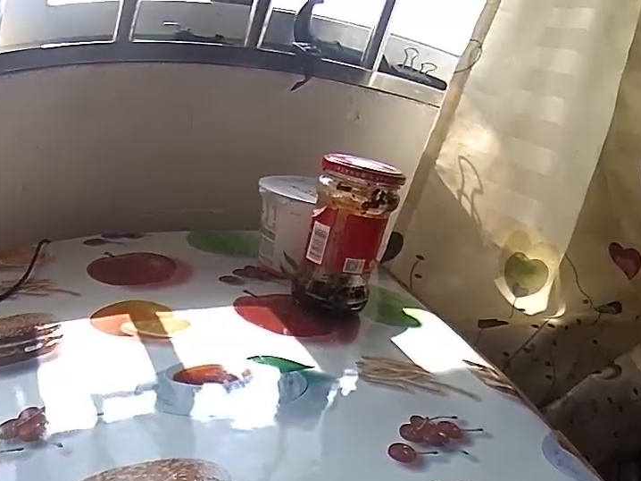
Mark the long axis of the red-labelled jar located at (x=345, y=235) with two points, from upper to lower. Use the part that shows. (x=367, y=158) and (x=325, y=313)
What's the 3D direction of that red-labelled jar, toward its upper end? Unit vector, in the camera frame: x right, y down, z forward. x=0.21, y=-0.94, z=-0.26
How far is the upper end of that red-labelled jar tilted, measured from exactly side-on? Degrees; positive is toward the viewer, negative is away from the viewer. 14
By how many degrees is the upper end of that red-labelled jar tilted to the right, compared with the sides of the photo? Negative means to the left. 15
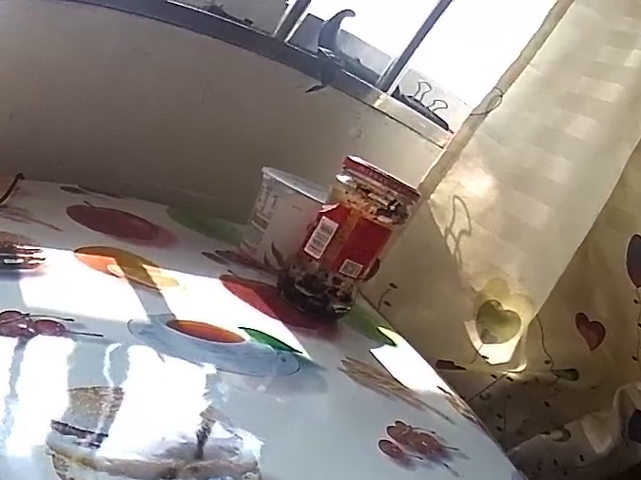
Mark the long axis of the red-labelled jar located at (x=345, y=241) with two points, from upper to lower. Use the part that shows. (x=388, y=173) and (x=304, y=311)
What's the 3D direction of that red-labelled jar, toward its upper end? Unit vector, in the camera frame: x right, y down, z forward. x=0.47, y=-0.87, z=-0.16
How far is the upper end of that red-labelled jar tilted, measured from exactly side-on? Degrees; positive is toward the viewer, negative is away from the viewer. 8
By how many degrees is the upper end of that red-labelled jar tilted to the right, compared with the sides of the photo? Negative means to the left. 31
